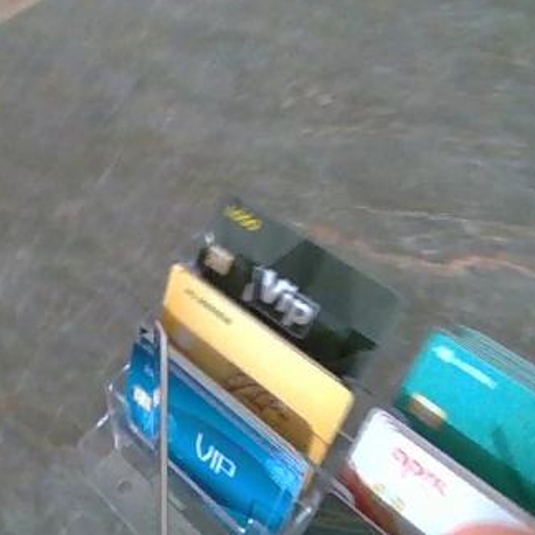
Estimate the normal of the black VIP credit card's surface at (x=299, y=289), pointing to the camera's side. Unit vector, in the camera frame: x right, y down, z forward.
(-0.53, 0.05, -0.85)

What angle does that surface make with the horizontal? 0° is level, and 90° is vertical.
50°

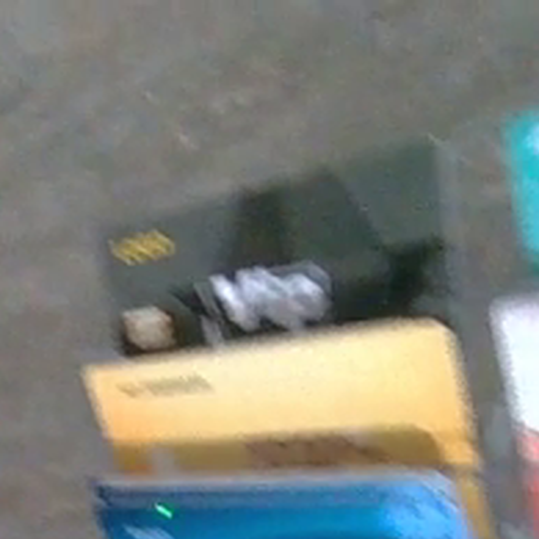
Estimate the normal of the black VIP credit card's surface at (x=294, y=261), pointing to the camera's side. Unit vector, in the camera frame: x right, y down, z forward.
(-0.52, 0.18, -0.83)

